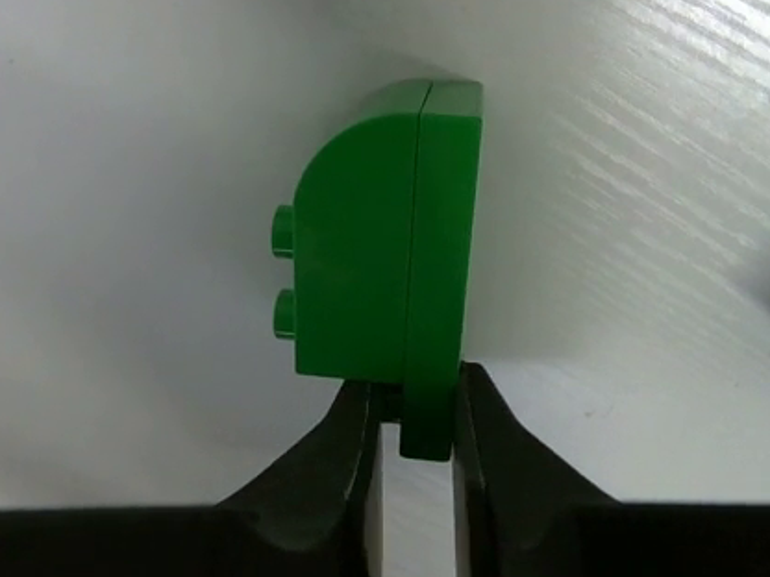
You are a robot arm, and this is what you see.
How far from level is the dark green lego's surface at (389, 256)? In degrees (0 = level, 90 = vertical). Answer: 3 degrees.
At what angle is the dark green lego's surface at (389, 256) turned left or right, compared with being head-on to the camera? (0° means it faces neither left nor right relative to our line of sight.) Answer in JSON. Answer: {"direction": "left", "degrees": 8}
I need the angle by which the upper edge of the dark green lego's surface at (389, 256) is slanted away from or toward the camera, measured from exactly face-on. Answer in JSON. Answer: {"direction": "toward", "degrees": 22}
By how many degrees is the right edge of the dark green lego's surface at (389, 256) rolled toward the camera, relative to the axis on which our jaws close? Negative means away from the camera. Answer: 5
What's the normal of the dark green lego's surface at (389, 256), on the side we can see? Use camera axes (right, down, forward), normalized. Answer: (-0.14, 0.41, -0.90)
